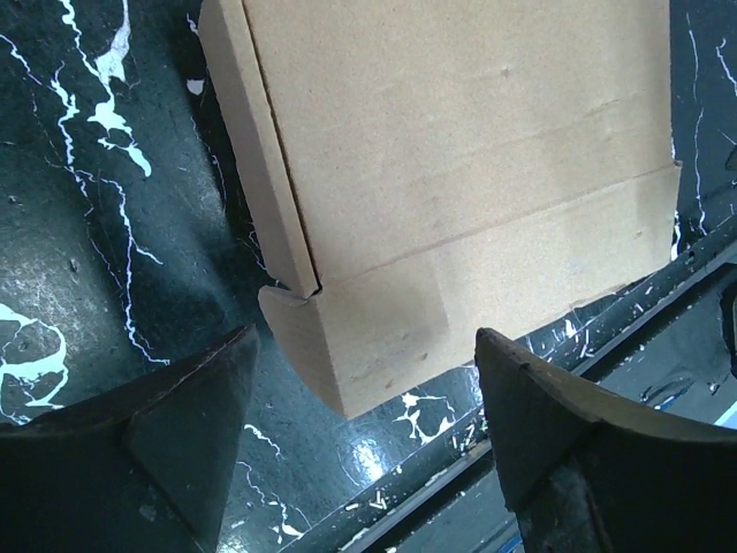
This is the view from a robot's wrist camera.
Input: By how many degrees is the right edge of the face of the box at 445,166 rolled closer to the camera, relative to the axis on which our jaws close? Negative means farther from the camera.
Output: -25
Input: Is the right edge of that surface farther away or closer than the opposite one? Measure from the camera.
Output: Farther away.
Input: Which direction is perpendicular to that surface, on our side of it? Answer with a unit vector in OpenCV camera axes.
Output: x=0.42, y=0.16, z=-0.89
